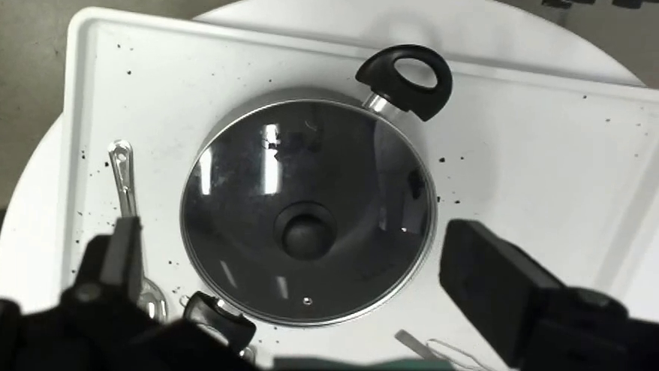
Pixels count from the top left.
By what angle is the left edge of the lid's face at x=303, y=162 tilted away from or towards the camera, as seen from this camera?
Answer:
away by 6°
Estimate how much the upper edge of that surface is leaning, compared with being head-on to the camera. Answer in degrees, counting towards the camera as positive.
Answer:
14
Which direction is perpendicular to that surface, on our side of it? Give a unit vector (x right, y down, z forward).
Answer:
(-0.06, 0.27, -0.96)
